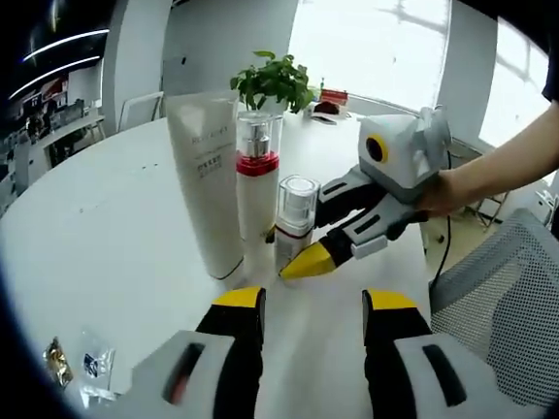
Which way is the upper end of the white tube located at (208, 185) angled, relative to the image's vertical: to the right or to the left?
left
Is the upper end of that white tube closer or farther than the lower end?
closer
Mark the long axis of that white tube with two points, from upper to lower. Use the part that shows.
(202, 92) and (230, 277)
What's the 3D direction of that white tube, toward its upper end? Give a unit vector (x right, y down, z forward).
[0.01, -0.82, -0.57]
